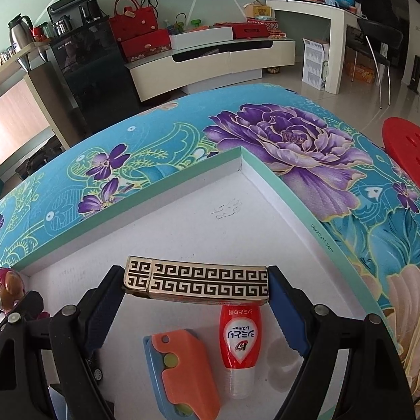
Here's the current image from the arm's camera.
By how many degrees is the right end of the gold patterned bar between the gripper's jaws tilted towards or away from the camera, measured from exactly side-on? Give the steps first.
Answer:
Ends: right 269,288; left 124,272
Axis, left to right (right, down, forward): (1.00, 0.09, -0.01)
Result: Towards the camera by 2 degrees
